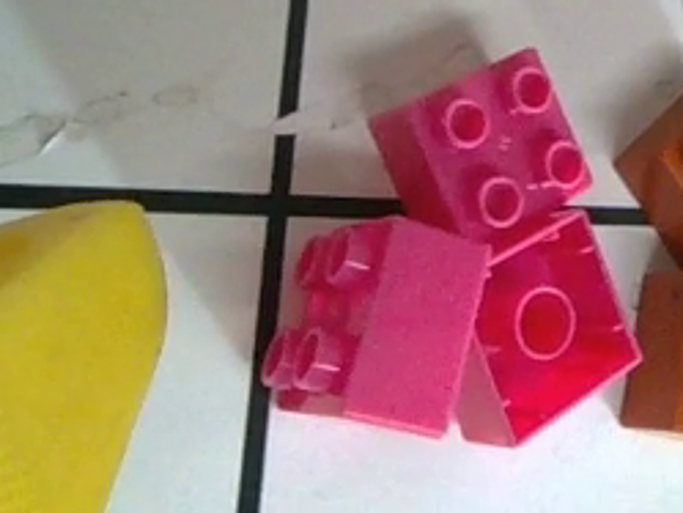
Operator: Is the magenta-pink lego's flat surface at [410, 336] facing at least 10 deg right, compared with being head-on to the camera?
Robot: yes
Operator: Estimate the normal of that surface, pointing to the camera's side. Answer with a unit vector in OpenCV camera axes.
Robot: [0.31, -0.04, -0.95]
